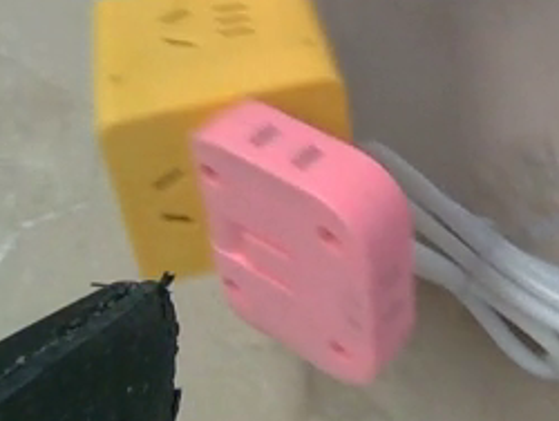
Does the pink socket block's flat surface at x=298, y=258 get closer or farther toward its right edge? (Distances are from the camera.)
Closer
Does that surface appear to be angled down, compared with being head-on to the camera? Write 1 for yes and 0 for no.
1
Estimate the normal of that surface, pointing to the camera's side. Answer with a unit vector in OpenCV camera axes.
x=-0.65, y=0.57, z=-0.49
